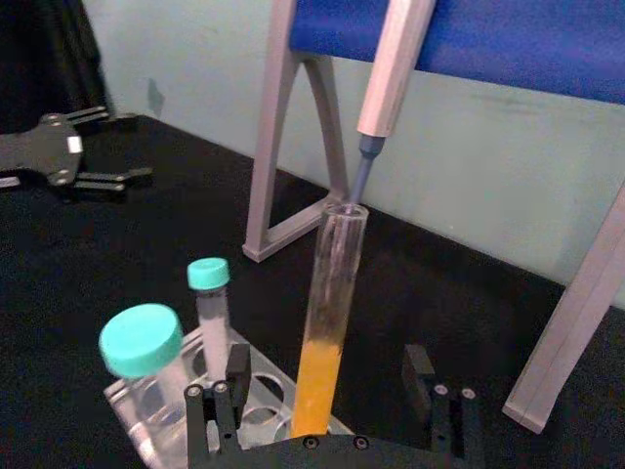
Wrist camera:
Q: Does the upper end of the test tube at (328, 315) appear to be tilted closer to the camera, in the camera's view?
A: yes
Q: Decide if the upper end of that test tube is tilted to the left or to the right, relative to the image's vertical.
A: right
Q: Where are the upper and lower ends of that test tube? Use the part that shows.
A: (347, 203) and (307, 440)
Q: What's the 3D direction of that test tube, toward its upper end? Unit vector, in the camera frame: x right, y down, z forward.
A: [0.13, -0.92, -0.37]
